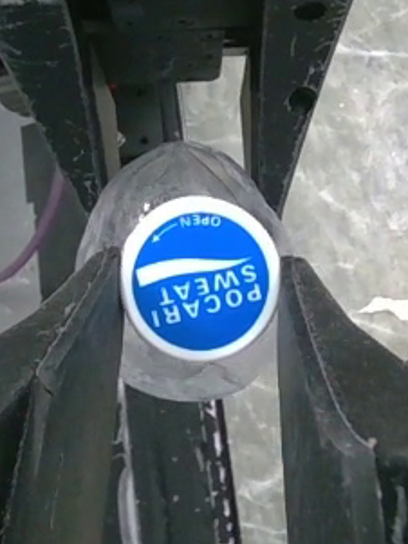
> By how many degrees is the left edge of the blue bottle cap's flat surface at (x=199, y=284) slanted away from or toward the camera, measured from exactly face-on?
Toward the camera by 1 deg.
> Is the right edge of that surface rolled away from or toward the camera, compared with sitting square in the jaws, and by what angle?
Away from the camera by 4 deg.
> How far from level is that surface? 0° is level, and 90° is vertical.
24 deg.
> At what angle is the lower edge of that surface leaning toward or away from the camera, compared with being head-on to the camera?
Away from the camera by 7 deg.
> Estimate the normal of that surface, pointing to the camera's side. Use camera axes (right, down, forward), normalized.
[0.03, 0.10, -0.99]
